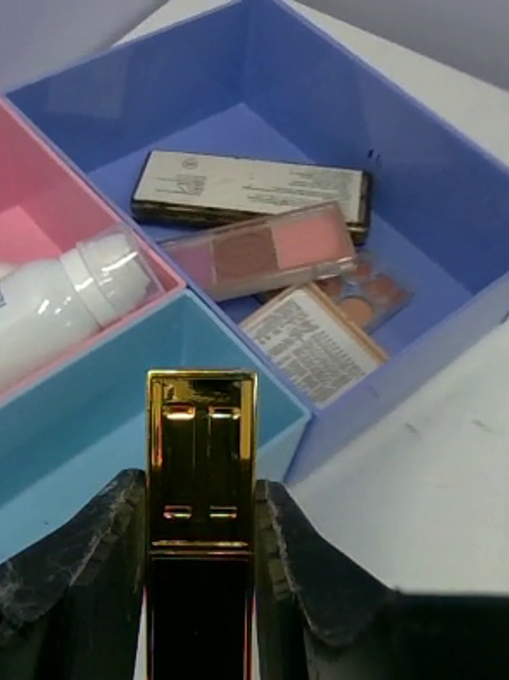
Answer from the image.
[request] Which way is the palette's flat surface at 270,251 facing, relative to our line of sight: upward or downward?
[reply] upward
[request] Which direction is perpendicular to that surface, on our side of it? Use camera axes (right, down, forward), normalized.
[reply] x=-0.18, y=-0.62, z=-0.77
